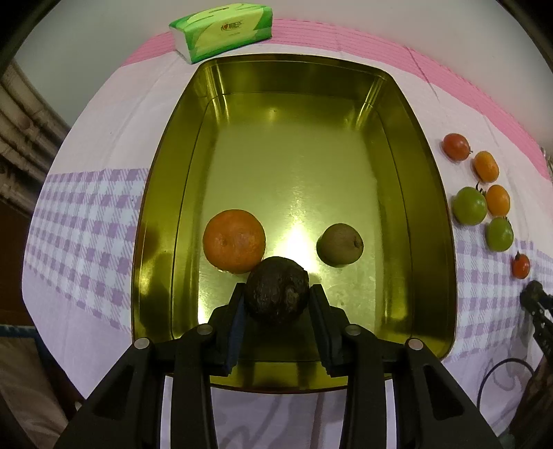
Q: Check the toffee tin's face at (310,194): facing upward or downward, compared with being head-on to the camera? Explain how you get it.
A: Normal (right, down, forward): [0.01, -0.30, -0.95]
Result: Up
